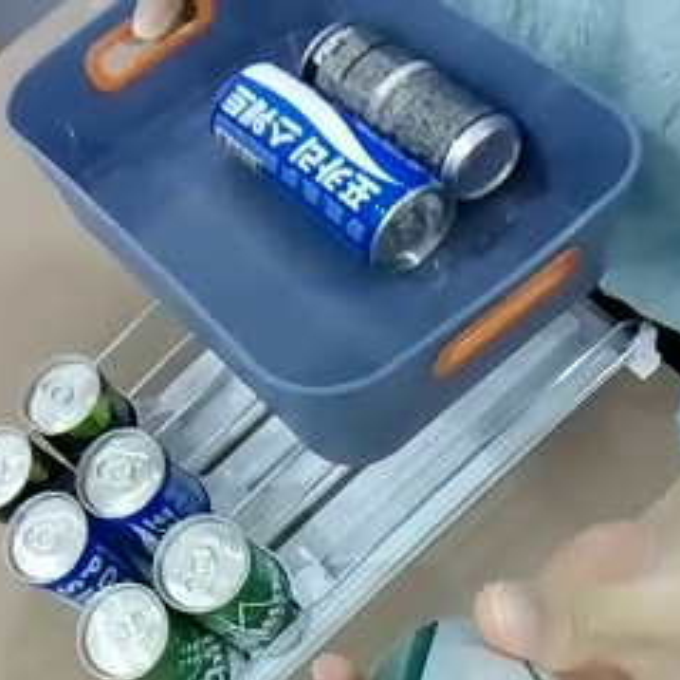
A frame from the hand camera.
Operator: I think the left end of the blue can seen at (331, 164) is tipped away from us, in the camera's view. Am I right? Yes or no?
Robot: yes
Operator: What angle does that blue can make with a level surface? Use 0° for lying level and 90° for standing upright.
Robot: 3°
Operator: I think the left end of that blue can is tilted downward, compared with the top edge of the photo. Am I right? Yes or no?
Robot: no
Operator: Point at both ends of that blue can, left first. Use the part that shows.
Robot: (225, 84) and (434, 247)
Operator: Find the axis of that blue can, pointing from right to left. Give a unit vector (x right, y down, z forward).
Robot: [-0.65, -0.61, 0.44]
